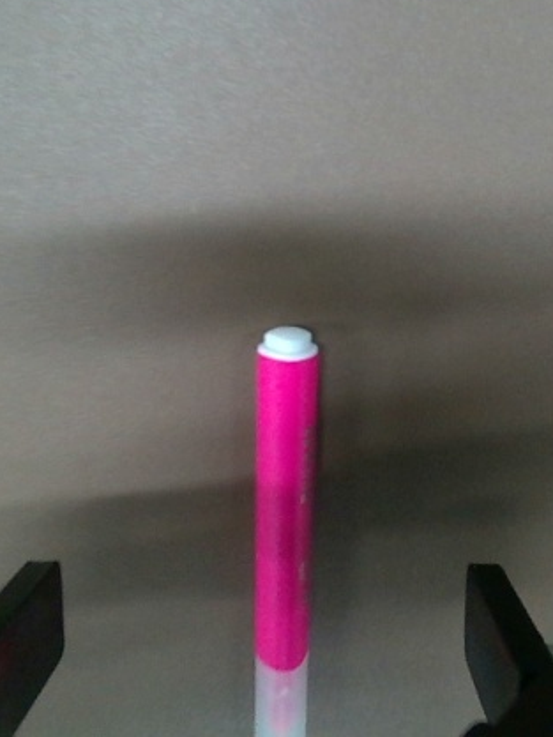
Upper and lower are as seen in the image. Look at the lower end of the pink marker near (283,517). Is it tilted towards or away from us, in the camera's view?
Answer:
away from us
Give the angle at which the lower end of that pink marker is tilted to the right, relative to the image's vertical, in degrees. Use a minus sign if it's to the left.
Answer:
-1
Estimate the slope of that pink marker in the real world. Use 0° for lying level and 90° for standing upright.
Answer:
1°
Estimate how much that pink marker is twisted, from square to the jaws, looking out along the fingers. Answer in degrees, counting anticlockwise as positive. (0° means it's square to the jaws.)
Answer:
-2
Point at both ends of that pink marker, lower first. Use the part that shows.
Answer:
(280,736) and (285,327)
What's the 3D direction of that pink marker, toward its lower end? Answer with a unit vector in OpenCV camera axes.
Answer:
(-0.01, 0.93, 0.36)
